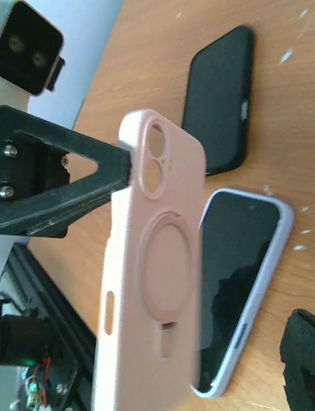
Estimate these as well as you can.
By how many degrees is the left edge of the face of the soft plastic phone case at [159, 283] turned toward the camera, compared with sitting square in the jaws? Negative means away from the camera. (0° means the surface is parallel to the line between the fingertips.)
44
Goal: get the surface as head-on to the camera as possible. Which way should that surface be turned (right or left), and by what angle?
Turn it 51° left.
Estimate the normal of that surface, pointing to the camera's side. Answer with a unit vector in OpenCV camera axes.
(0.76, 0.01, -0.65)
